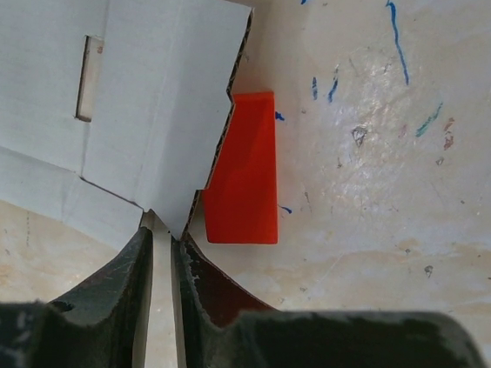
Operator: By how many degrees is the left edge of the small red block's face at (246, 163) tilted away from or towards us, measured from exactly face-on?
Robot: 7 degrees away
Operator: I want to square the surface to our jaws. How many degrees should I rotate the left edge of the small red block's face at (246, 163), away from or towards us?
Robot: turn it 18 degrees towards us
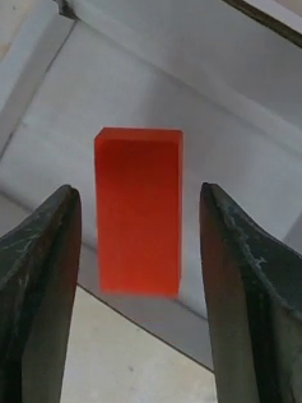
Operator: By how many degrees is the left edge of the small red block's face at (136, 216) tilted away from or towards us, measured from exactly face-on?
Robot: 4 degrees away
